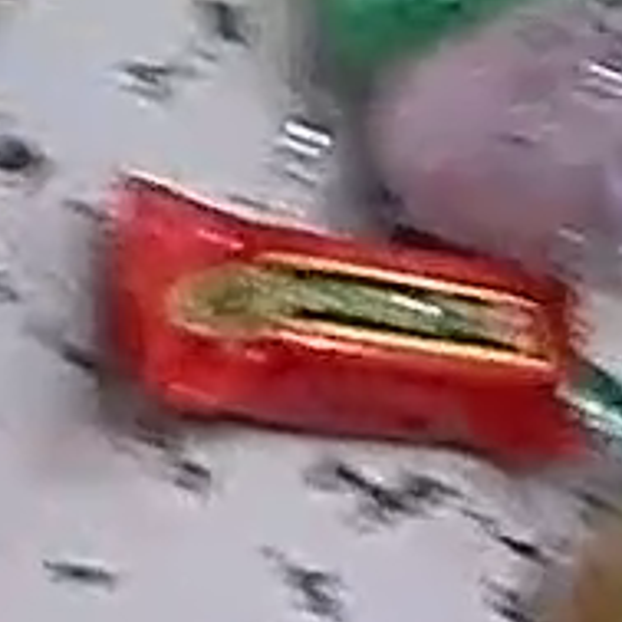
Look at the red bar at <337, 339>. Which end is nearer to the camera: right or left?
left
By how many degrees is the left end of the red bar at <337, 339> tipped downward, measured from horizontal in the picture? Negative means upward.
-12
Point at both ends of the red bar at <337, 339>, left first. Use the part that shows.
<84, 286> and <590, 389>
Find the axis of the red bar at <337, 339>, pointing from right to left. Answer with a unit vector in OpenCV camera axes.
[-0.93, -0.20, -0.32]
